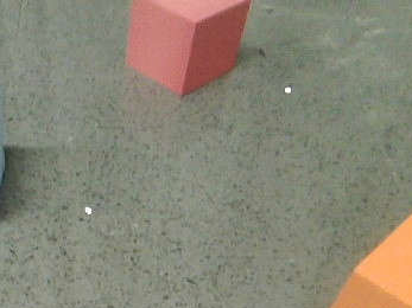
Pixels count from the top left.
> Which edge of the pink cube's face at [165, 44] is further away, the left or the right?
the left edge
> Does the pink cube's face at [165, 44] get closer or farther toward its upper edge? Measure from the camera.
closer
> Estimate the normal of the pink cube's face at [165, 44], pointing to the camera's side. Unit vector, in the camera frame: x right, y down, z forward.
(-0.63, 0.40, -0.67)
